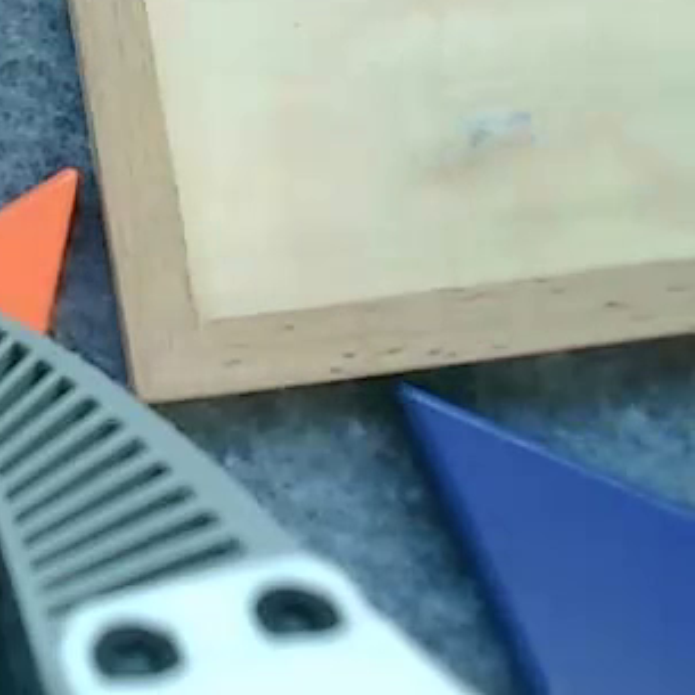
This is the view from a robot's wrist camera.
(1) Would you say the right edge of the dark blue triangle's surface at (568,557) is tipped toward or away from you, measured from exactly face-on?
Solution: away
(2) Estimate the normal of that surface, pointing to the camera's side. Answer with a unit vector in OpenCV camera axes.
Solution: (0.28, -0.03, -0.96)
